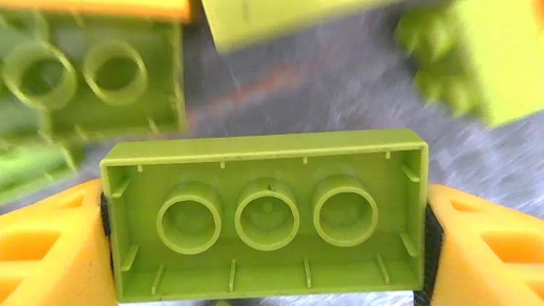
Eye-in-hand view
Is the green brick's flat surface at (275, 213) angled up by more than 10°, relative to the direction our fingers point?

yes

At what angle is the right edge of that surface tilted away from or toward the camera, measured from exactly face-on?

4° away

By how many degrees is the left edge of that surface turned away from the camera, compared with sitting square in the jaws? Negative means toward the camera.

-3

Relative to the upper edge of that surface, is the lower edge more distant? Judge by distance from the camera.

yes

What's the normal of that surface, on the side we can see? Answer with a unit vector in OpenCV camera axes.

(0.06, 0.32, -0.95)

